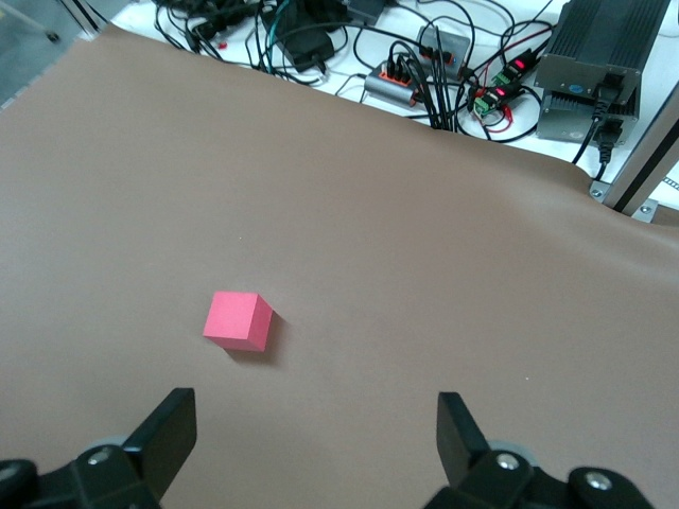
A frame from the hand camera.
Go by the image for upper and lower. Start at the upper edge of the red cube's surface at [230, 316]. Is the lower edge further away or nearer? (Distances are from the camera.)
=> nearer
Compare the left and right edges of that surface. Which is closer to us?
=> right
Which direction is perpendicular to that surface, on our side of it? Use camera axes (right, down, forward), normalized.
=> x=-0.19, y=-0.46, z=-0.87
